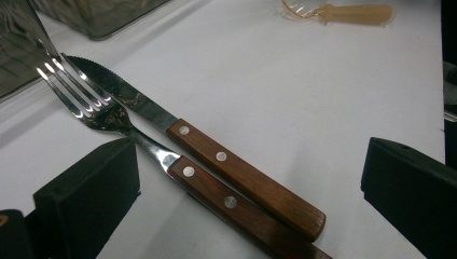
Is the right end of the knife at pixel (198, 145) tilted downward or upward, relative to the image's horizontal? Down
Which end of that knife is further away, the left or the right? Left
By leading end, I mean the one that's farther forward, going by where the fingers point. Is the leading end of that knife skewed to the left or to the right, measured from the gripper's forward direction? Left
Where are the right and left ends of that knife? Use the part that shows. (321, 231) and (65, 51)
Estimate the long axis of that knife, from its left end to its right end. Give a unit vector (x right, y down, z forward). x=0.79, y=0.51, z=-0.33
